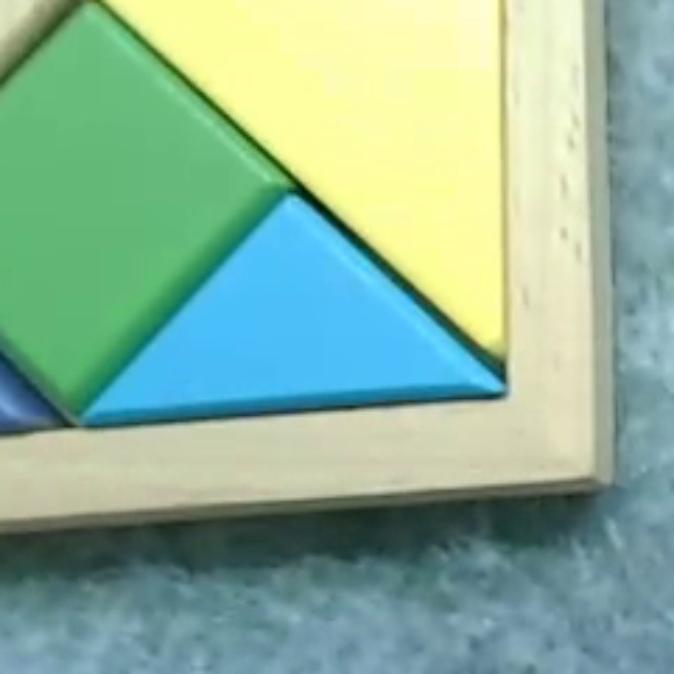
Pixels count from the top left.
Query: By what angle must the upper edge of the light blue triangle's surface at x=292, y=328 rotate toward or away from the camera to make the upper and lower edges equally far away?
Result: Turn it toward the camera by 13 deg.
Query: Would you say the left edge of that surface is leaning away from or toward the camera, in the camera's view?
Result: Away from the camera.
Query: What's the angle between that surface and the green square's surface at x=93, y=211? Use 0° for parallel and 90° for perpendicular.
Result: 2 deg.
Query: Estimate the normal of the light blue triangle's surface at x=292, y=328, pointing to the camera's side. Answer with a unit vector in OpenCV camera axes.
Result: (-0.45, -0.19, -0.87)
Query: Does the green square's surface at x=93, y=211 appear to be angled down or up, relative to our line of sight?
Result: Up.
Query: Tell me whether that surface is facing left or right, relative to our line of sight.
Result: Left.
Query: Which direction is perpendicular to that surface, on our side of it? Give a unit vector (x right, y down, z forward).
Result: (-0.45, -0.22, -0.86)
